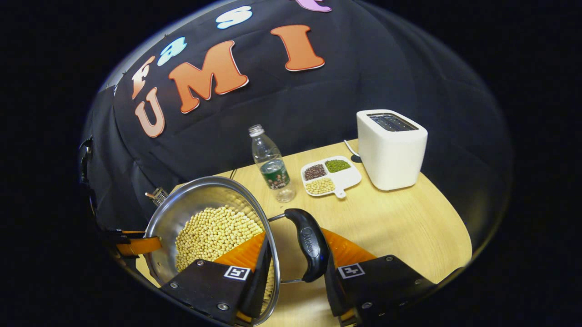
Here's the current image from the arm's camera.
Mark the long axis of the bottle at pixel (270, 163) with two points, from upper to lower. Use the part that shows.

(253, 125) and (289, 201)

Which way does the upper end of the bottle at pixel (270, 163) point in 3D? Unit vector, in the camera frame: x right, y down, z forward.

x=-0.31, y=-0.87, z=-0.39

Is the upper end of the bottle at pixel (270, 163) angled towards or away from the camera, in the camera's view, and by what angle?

Towards by 23°

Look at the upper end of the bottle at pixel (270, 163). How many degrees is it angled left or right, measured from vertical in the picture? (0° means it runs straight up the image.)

Left by 25°

